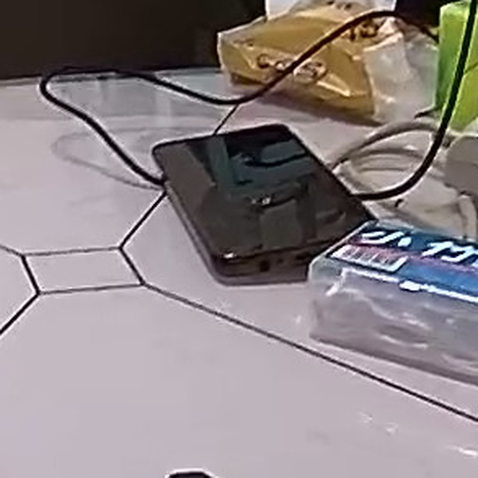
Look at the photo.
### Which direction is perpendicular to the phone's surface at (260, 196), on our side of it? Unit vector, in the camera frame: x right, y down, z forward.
x=-0.07, y=-0.92, z=-0.38

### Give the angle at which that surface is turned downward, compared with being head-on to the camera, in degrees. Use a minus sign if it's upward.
-70

